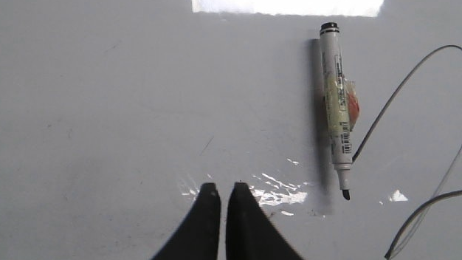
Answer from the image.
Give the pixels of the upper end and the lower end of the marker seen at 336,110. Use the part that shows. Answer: 328,22 and 345,199
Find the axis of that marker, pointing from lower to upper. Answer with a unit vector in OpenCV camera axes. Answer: (-0.05, -0.99, 0.10)
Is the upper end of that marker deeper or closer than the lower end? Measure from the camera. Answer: deeper
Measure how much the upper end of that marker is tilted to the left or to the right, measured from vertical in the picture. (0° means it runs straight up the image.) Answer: left by 6 degrees
